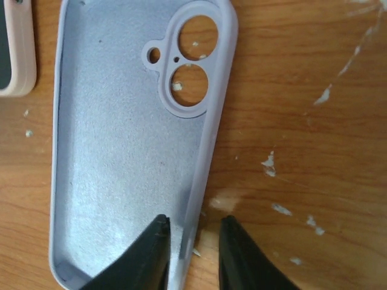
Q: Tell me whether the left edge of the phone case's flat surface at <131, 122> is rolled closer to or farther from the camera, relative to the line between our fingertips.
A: Farther from the camera
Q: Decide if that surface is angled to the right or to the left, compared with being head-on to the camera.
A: To the left
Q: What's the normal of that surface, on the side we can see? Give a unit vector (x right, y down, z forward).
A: x=-0.37, y=0.15, z=-0.92
